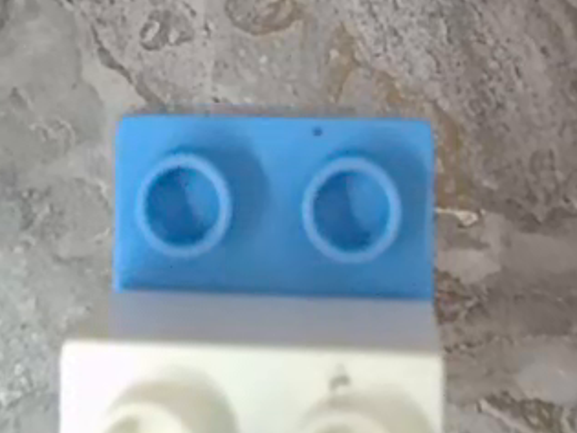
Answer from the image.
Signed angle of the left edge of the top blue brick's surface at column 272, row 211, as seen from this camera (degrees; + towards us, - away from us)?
1

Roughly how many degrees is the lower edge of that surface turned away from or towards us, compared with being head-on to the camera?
Towards by 6 degrees.

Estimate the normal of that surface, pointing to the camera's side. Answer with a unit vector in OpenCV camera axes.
(0.03, -0.10, -0.99)

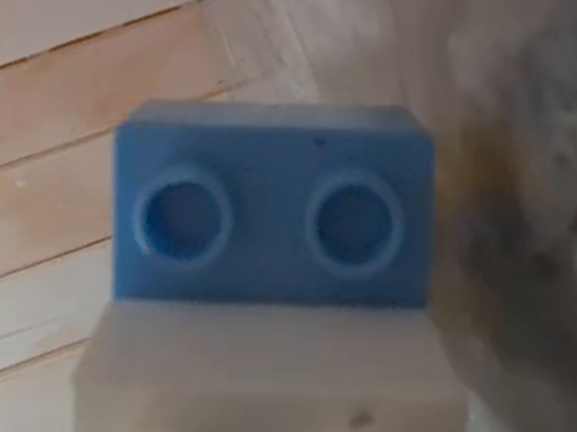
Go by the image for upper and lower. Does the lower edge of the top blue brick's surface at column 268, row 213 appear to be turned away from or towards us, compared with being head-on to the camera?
Away.

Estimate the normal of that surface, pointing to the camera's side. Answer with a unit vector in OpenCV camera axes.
(0.03, 0.16, -0.99)

